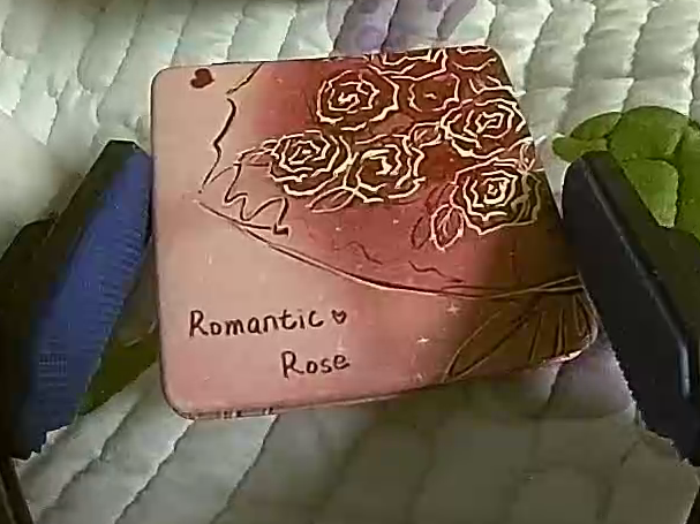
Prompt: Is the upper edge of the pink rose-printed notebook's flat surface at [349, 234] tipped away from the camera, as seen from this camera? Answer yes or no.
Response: yes

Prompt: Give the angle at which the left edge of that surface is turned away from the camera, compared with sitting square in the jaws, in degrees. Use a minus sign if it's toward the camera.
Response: -4

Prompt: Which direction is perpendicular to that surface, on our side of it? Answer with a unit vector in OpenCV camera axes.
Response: [0.06, -0.36, -0.93]

